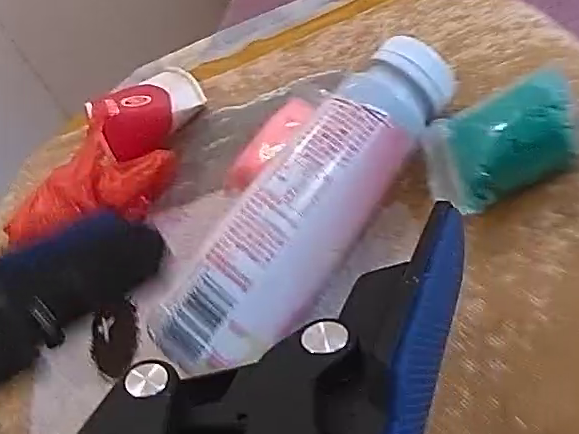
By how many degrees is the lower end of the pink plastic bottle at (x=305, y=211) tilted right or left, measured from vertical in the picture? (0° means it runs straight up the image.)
Left by 39°.
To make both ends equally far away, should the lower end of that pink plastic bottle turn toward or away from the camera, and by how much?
Turn it away from the camera by 13°.
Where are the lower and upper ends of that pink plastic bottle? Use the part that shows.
(x=182, y=371) and (x=438, y=54)
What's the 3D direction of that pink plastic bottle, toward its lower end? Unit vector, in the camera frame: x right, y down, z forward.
(-0.64, 0.75, -0.17)
